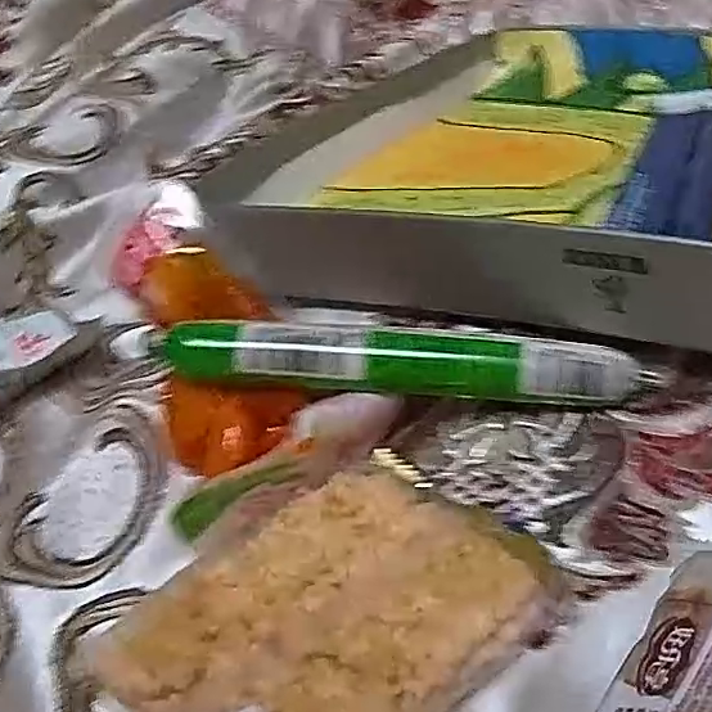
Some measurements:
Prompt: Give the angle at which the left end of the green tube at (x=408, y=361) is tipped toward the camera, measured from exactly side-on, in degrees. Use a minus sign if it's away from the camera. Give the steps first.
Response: Ends: left (x=163, y=350); right (x=654, y=383)
Axis, right to left (right, down, forward): x=-0.99, y=-0.07, z=0.09
Result: -2

